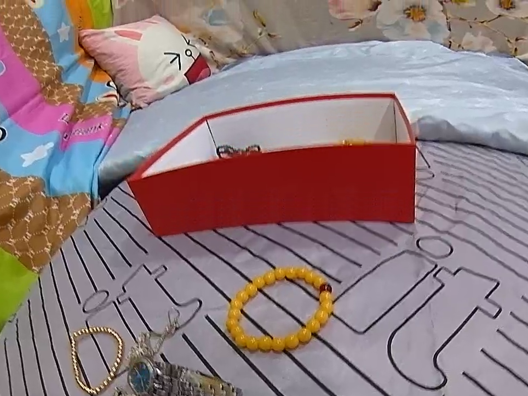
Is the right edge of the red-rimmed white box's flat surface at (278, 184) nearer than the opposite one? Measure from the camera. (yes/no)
Yes.
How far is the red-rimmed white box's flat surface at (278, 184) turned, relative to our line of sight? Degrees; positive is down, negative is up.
30
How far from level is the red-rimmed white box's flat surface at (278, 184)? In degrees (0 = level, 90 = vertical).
89°.
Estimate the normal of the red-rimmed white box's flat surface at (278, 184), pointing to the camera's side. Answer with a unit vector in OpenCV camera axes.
(-0.23, 0.53, -0.82)
